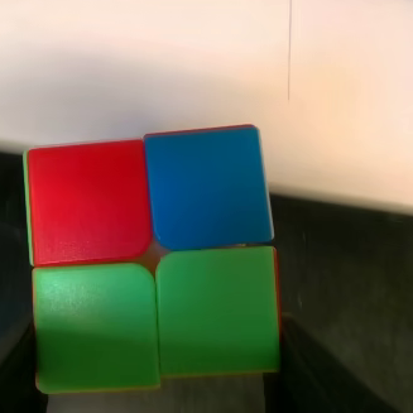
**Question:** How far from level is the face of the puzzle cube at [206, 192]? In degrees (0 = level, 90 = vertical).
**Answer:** 14 degrees.

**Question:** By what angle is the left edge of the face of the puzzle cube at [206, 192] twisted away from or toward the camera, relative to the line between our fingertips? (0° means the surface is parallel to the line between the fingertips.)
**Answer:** Away by 1 degree.

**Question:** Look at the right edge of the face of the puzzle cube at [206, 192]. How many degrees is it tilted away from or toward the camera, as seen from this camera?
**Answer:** Away by 6 degrees.

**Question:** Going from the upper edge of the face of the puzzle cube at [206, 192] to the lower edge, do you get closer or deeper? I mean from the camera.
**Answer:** Closer.

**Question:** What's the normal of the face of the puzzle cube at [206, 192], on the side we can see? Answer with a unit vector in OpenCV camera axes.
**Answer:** (0.10, -0.13, -0.99)

